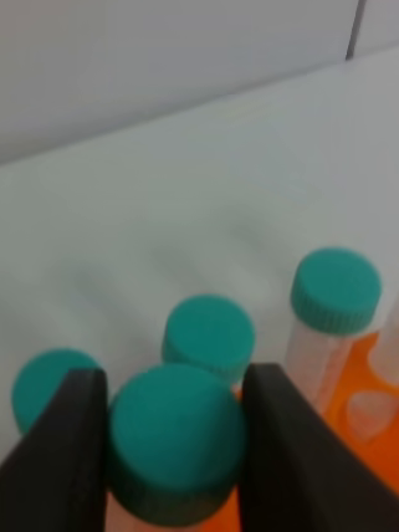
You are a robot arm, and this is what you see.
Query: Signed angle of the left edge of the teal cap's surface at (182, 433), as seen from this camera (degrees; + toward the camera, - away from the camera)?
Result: 7
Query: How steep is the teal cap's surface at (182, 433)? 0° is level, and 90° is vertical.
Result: 6 degrees
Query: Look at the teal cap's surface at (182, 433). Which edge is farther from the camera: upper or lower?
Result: Upper
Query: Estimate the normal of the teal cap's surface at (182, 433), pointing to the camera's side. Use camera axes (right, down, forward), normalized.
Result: x=0.11, y=-0.70, z=-0.71
